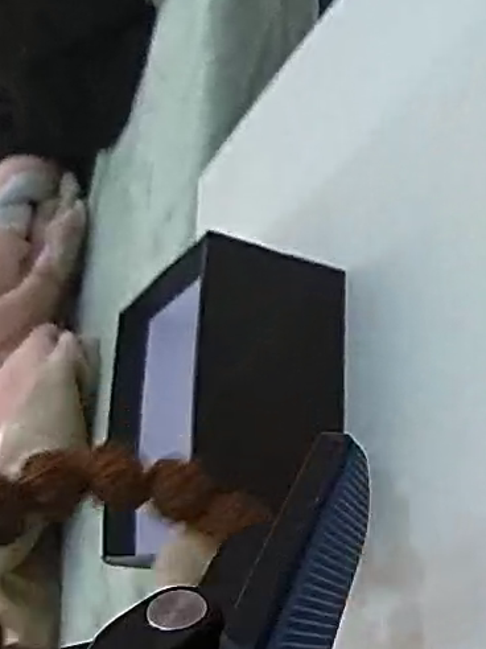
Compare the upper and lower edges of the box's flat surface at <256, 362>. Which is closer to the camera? lower
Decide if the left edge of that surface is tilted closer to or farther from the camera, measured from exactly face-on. closer
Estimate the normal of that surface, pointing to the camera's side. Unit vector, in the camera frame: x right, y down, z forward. [0.44, -0.29, -0.85]
